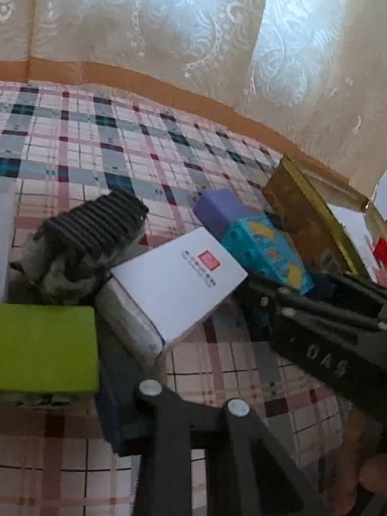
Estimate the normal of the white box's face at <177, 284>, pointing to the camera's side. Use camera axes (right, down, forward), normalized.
[0.51, -0.60, -0.62]
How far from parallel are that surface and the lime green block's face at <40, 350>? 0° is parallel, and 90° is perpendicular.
7 degrees
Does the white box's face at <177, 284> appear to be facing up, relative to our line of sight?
yes
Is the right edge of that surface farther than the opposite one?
yes
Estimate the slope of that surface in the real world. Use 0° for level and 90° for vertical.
2 degrees
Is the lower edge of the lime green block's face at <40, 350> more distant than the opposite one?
no
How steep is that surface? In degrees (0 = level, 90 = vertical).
5 degrees
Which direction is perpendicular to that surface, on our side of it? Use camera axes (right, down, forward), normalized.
[0.41, -0.62, -0.67]
